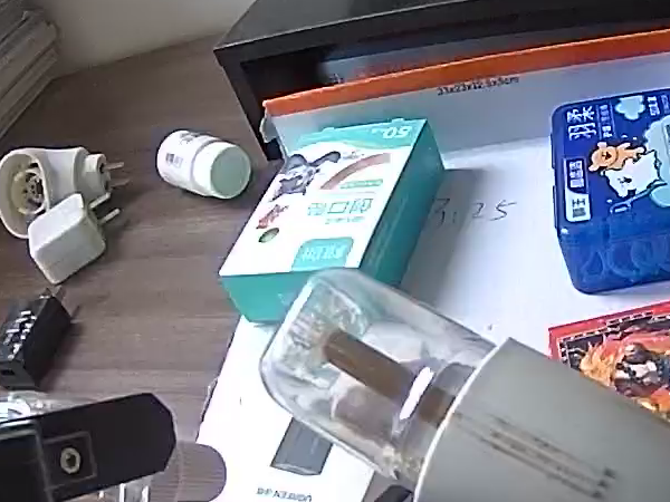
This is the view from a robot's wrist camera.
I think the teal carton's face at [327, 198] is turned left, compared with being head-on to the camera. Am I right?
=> yes
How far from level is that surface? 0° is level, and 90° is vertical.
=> 1 degree
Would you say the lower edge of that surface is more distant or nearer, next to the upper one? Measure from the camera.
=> nearer
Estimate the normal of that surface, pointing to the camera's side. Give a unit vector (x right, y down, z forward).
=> x=-0.38, y=-0.72, z=-0.58
